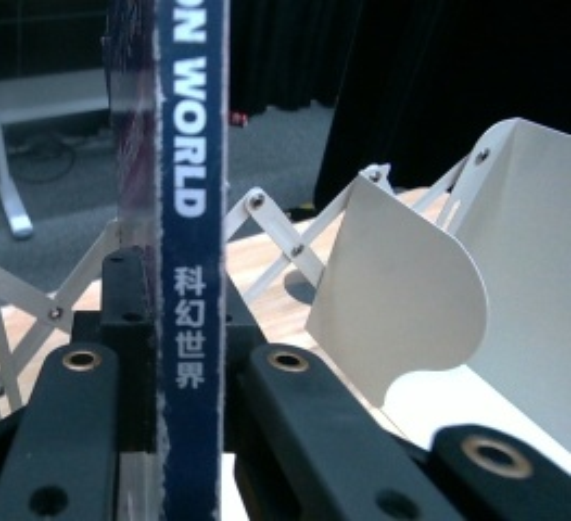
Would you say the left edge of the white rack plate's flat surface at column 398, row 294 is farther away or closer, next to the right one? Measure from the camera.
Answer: farther away
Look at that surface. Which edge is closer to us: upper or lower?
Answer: upper
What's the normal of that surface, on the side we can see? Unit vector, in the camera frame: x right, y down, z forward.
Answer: (-0.80, 0.25, -0.54)
